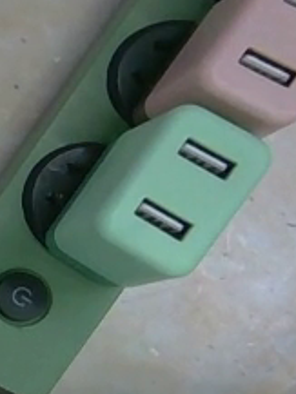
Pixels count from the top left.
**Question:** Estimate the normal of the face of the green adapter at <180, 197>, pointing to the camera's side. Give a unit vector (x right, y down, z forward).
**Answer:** (0.36, -0.15, -0.92)

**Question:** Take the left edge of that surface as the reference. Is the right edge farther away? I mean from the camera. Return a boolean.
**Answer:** True

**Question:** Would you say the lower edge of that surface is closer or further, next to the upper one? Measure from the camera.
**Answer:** Closer.

